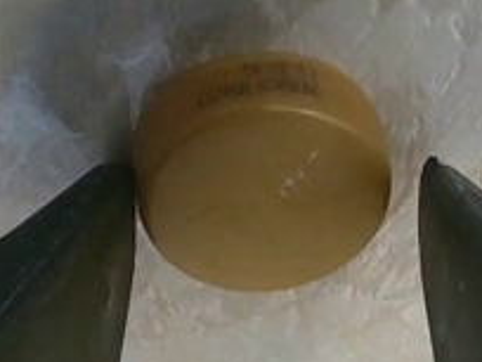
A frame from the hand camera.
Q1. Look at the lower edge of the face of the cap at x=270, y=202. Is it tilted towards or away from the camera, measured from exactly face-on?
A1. Away.

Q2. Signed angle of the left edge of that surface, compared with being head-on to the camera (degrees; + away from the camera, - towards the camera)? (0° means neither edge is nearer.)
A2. -5

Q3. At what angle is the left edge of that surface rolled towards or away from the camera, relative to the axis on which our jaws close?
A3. Towards by 5°.

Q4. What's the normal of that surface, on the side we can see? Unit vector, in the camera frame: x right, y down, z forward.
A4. [0.05, 0.61, -0.79]

